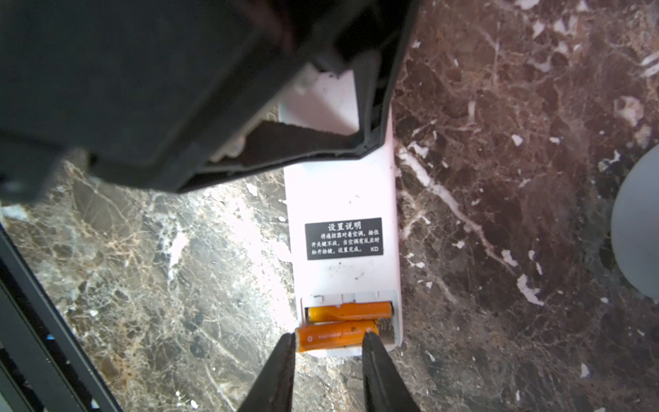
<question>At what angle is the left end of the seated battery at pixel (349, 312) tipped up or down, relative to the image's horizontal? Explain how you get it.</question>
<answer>Ends: left (307, 315); right (392, 309)
Result: 4° down</answer>
